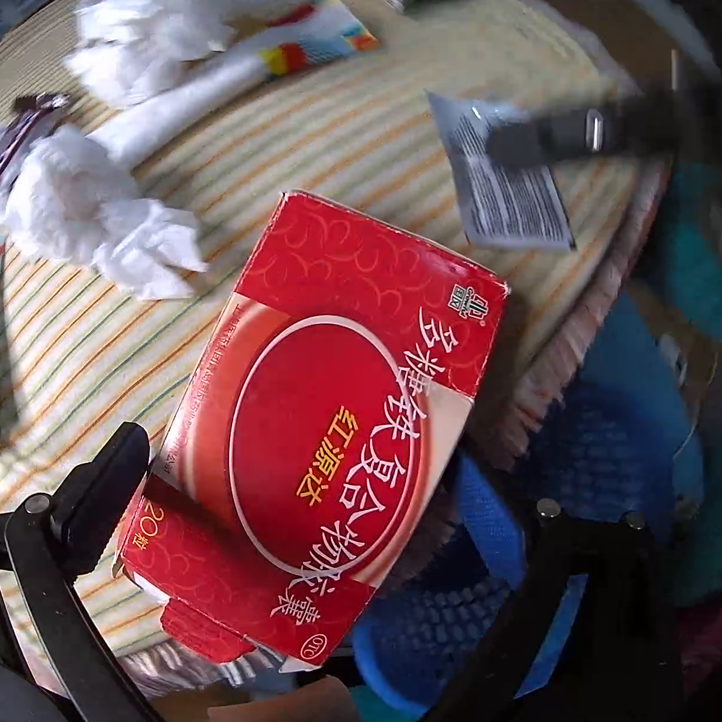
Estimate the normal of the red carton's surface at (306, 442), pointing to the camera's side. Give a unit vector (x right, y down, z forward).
x=0.04, y=-0.14, z=-0.99

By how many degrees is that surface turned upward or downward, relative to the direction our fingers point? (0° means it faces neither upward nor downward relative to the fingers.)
up by 28°

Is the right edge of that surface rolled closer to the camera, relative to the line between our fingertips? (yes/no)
yes

